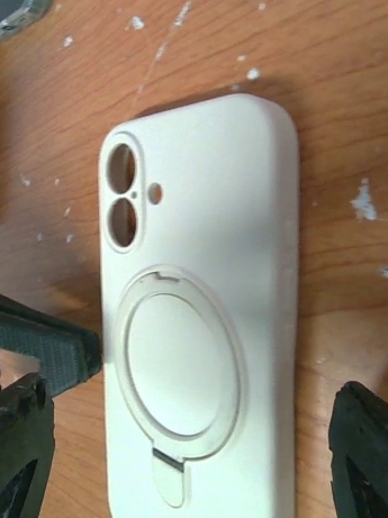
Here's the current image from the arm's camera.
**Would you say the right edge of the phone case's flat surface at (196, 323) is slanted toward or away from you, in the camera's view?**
Toward me.

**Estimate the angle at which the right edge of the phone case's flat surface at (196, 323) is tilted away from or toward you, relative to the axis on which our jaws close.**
Toward me by 43°.

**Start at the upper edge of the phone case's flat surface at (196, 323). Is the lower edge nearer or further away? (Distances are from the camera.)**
Further away.

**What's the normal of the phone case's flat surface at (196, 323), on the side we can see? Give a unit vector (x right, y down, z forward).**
x=-0.68, y=0.08, z=-0.72

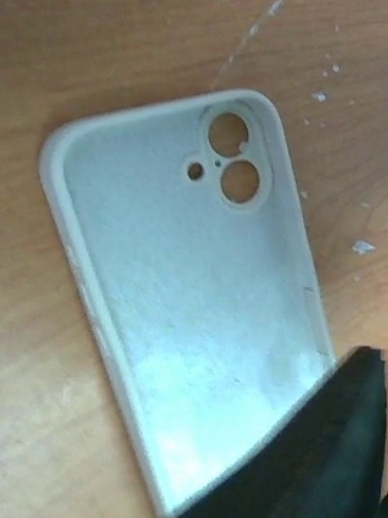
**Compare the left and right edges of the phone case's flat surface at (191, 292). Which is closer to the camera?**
The left edge.

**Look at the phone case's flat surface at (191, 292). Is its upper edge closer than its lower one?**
Yes.

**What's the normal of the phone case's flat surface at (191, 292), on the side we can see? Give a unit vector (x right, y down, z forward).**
x=0.44, y=0.15, z=-0.88

